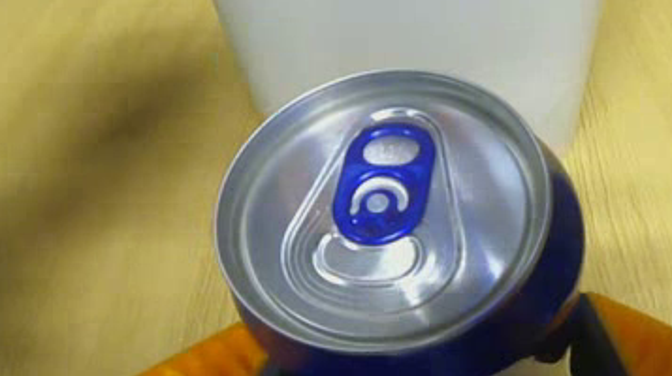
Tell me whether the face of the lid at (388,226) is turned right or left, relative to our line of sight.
left
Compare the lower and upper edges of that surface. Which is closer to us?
lower
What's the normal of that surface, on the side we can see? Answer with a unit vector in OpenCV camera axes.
(-0.29, -0.31, -0.91)
